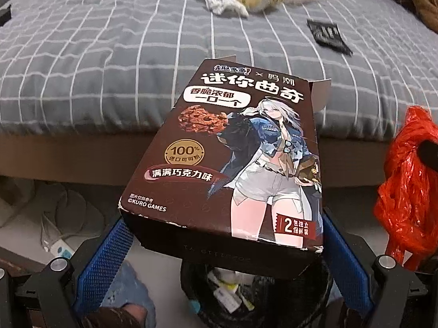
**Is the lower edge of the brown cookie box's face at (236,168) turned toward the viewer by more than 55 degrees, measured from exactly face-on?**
no

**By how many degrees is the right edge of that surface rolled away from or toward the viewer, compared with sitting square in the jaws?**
away from the viewer by 3 degrees

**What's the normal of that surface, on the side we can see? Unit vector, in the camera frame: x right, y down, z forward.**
(0.06, -0.66, -0.75)

